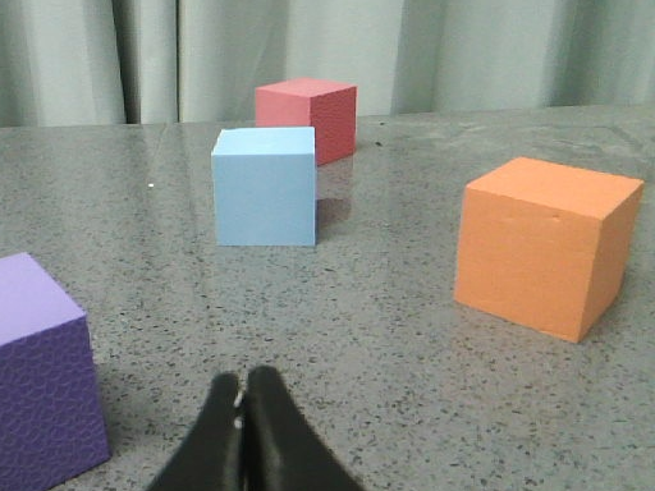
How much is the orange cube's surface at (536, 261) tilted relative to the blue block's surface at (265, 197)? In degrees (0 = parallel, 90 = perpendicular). 41 degrees
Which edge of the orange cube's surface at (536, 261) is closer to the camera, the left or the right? right
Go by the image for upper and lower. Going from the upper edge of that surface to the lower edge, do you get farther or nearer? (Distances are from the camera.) farther
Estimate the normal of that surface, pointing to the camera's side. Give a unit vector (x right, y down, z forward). x=-0.61, y=0.34, z=-0.72
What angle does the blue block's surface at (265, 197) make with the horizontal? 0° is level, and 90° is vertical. 90 degrees
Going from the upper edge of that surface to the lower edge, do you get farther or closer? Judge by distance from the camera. farther
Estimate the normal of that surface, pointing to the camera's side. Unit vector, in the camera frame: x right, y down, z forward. x=0.06, y=0.42, z=-0.91
